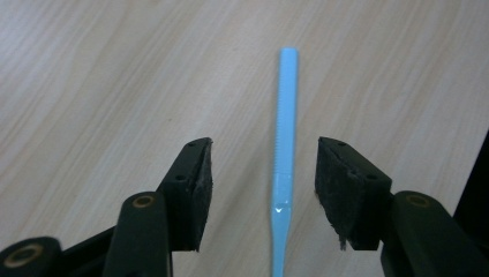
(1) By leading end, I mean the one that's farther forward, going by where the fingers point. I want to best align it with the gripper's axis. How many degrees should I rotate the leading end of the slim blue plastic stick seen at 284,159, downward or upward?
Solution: Turn it downward by 63 degrees
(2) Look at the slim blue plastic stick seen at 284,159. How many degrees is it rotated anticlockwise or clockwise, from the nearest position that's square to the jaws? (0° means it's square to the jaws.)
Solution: Clockwise by 5 degrees
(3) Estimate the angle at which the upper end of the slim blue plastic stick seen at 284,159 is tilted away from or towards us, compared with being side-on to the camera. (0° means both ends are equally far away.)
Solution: Away from us by 6 degrees
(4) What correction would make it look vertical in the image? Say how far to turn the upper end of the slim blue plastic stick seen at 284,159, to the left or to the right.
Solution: Turn it to the left by 3 degrees
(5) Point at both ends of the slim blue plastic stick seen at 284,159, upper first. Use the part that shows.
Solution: 290,47 and 278,276
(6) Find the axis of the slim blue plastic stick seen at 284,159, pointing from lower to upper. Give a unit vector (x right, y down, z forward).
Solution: (0.08, -0.98, 0.16)
